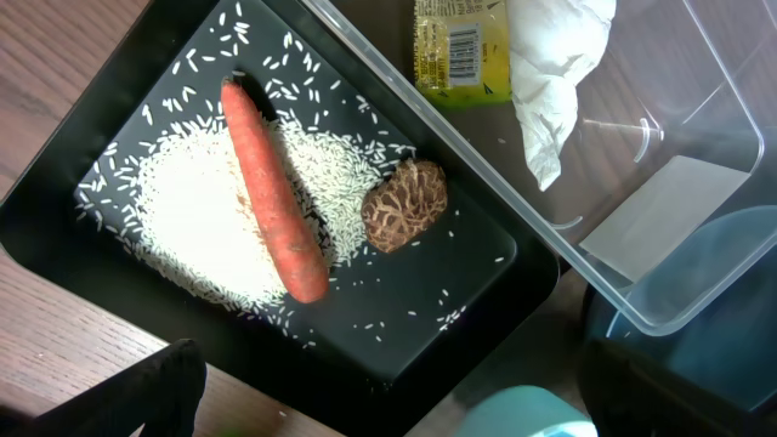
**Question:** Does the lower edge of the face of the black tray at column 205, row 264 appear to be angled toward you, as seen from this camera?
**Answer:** no

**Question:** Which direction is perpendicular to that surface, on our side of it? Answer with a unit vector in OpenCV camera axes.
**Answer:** (0.17, 0.33, -0.93)

